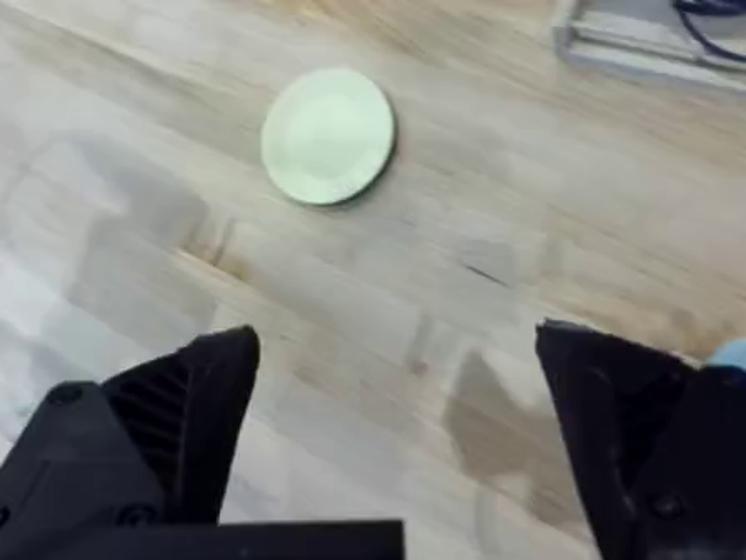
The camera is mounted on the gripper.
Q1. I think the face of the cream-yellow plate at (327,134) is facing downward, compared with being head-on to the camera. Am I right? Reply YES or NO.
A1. NO

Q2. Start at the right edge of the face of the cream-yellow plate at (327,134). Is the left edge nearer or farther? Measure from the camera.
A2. Farther

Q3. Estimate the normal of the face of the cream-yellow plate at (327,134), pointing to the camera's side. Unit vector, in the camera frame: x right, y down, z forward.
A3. (-0.35, -0.15, -0.92)

